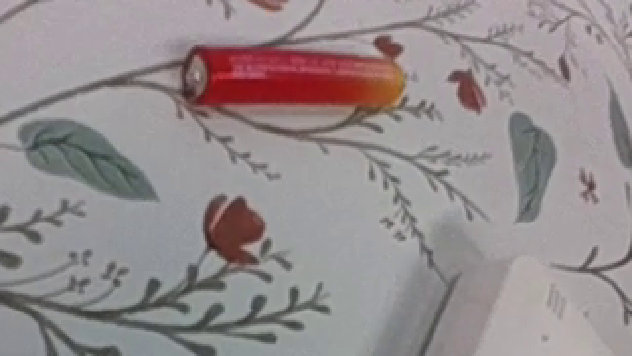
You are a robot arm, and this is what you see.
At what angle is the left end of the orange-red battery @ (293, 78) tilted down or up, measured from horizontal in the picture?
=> 3 degrees up
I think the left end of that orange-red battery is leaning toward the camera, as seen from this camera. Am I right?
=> yes
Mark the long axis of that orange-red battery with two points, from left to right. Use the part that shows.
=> (182, 76) and (403, 87)
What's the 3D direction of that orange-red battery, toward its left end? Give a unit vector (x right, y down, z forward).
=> (-0.77, 0.04, -0.63)
